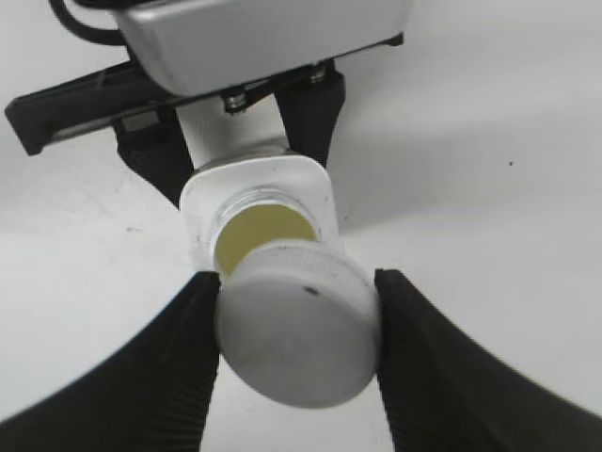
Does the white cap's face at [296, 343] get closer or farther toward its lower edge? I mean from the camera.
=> Farther
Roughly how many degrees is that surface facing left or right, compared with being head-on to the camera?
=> 12 deg left
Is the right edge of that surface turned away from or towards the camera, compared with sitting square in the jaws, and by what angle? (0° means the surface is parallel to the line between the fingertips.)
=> 12 deg towards the camera
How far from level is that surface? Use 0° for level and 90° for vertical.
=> 14 deg
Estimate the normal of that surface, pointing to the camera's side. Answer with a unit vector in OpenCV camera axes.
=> [-0.18, 0.28, -0.94]
